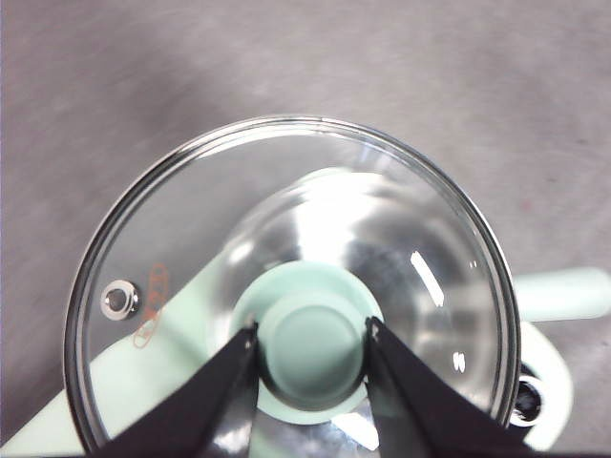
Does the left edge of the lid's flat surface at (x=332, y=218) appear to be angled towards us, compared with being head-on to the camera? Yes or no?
Yes.
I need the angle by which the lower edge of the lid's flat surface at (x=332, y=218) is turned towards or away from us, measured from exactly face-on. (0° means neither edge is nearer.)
Towards us by 7 degrees.
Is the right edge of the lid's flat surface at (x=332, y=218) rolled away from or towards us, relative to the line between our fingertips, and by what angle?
Away from us by 6 degrees.
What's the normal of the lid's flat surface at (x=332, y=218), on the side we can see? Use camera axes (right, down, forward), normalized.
(0.09, -0.10, -0.99)
